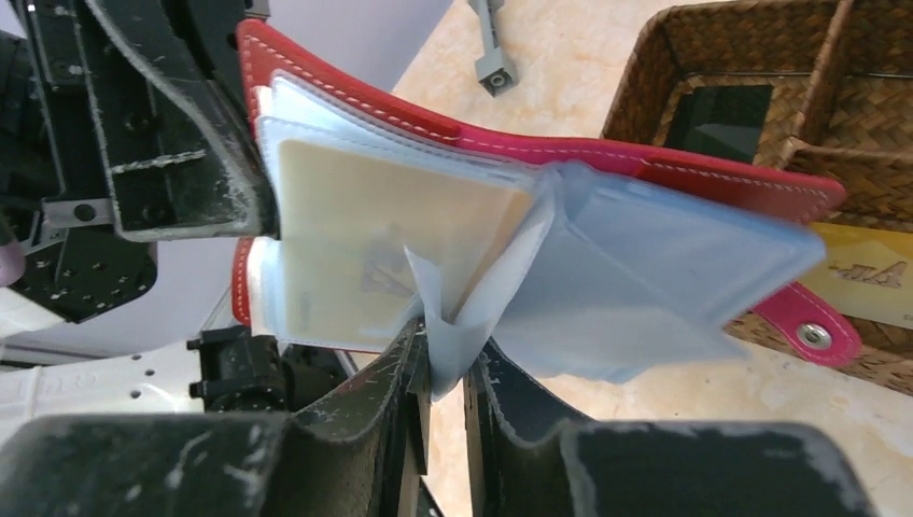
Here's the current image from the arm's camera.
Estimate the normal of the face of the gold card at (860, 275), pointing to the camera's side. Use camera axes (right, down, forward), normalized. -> x=-0.58, y=-0.30, z=-0.76
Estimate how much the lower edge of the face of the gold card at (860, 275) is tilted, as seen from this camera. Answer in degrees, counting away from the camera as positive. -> -16
